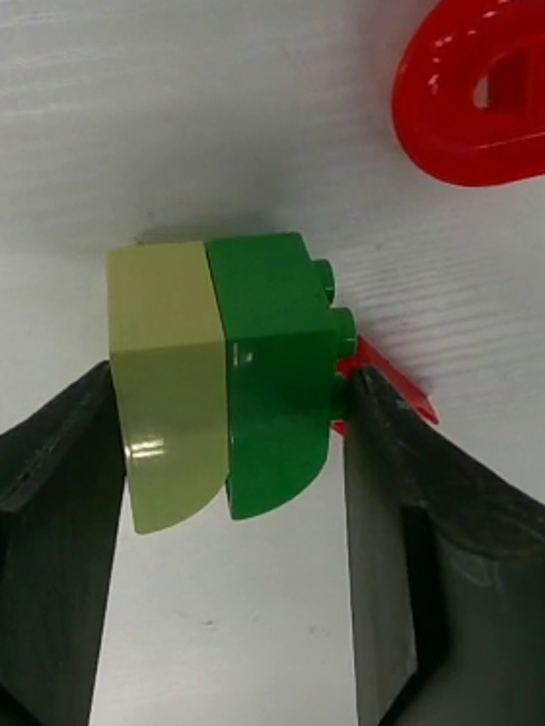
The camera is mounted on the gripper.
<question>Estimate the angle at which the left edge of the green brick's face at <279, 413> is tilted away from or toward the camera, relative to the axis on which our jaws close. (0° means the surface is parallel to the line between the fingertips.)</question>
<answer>Toward the camera by 9°.</answer>
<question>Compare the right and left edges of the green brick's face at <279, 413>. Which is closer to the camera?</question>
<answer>The left edge.</answer>
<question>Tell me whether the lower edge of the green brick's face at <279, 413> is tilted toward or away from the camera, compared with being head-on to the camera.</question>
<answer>Away from the camera.</answer>
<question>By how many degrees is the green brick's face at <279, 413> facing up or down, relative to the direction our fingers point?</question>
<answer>Up by 17°.</answer>
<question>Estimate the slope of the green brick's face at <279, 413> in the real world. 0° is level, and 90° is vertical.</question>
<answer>0°.</answer>
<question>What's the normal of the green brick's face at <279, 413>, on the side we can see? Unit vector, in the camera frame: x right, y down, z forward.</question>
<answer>(0.17, 0.62, -0.76)</answer>
